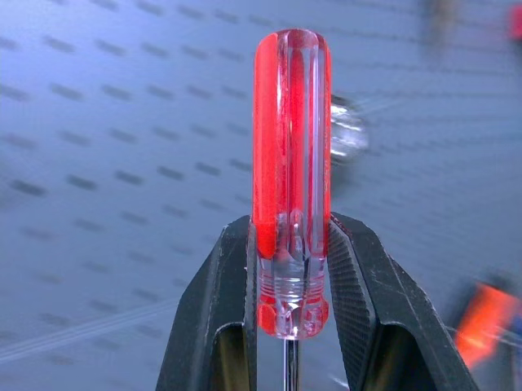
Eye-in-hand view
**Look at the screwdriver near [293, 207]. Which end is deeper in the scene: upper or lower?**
Lower

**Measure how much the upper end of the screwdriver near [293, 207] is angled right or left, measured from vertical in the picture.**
Right by 1 degree

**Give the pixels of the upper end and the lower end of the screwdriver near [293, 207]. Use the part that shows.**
[295, 28] and [289, 390]

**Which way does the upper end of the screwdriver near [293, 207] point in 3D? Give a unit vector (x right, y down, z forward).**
(0.00, -0.99, -0.11)

